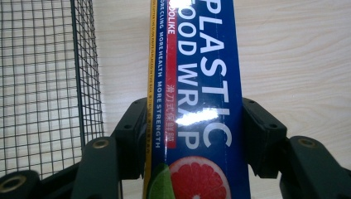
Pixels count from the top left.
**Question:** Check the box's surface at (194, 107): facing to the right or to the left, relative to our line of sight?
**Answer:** Right

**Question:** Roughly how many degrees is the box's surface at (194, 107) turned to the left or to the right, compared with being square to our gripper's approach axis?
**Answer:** 12 deg right

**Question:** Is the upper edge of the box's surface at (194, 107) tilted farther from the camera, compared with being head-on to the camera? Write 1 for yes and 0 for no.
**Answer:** 1

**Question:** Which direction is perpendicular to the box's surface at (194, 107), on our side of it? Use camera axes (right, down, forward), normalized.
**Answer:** (0.17, -0.26, -0.95)

